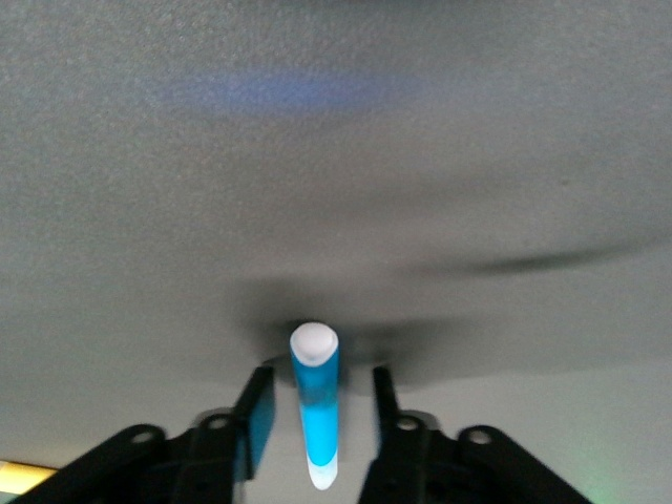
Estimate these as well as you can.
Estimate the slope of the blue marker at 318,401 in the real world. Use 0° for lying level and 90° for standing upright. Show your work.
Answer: Ends: upper 312,322; lower 325,489
Axis, lower to upper (right, down, forward): (-0.01, -0.76, -0.65)
Up: (-0.06, 0.70, -0.72)
Result: 3 degrees
